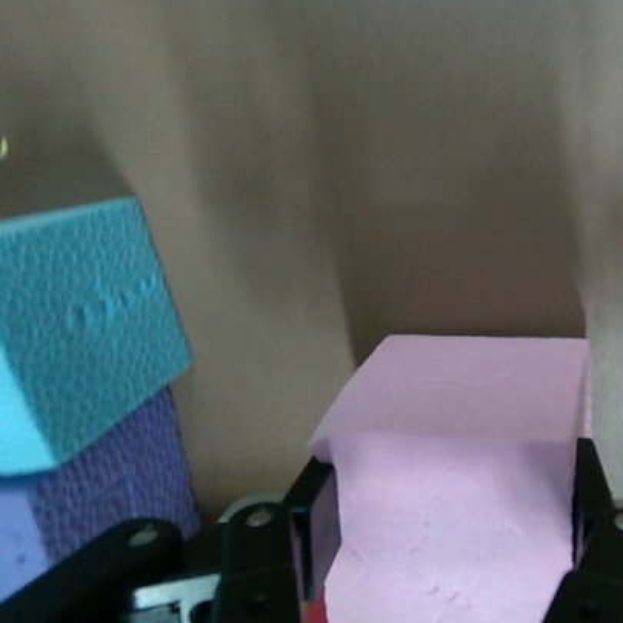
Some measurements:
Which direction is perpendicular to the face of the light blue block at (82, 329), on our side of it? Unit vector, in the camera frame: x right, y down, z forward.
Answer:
x=0.88, y=-0.12, z=-0.46
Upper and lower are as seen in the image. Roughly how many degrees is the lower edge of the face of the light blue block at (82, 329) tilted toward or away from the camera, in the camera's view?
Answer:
toward the camera by 8 degrees
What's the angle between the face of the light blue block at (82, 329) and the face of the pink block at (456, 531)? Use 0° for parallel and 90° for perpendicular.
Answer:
88 degrees
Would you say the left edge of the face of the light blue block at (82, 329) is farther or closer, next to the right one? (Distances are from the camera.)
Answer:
closer
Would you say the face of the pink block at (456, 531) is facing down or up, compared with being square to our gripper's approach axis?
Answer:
down
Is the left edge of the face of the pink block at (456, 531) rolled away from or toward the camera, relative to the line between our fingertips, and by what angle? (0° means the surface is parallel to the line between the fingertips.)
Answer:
away from the camera by 9 degrees
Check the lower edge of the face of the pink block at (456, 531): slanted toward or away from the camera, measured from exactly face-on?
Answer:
away from the camera
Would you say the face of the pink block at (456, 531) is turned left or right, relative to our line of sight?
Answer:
left
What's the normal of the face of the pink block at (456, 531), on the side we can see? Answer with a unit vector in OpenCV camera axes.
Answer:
x=-0.43, y=0.33, z=-0.84
